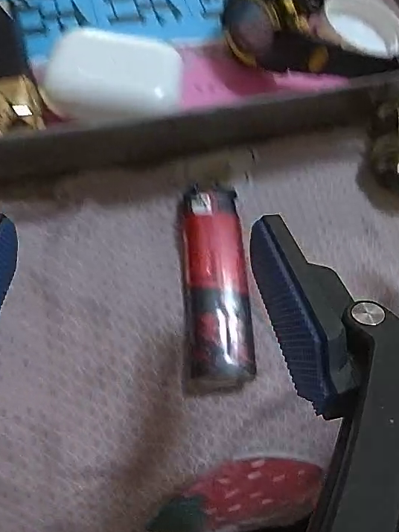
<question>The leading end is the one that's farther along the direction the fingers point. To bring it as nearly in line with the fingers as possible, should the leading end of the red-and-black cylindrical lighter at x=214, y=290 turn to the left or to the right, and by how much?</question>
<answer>0 deg</answer>
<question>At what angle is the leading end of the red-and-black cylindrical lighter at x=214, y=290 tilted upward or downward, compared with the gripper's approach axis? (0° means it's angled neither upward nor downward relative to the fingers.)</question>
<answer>33 deg up</answer>
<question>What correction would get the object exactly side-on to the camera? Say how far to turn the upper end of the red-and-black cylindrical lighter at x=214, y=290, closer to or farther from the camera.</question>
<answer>turn it 18 deg closer to the camera</answer>
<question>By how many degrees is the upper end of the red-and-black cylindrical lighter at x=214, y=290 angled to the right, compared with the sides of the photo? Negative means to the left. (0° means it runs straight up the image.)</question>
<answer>-4</answer>
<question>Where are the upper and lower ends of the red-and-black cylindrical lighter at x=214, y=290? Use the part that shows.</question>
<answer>x=205, y=187 and x=221, y=392</answer>
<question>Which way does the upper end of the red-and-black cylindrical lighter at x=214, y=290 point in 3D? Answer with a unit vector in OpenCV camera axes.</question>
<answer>(-0.07, -0.93, 0.35)</answer>
